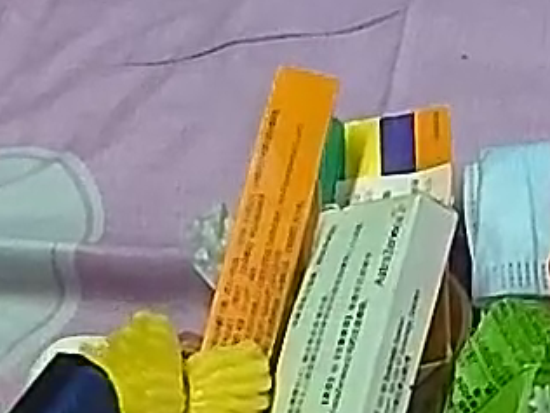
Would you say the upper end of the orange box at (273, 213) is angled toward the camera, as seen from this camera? no
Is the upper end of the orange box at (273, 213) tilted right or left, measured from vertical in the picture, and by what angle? right by 14°
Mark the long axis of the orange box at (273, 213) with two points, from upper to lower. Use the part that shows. (310, 69) and (239, 357)
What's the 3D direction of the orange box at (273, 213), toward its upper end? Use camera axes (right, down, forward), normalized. (0.22, -0.86, 0.46)
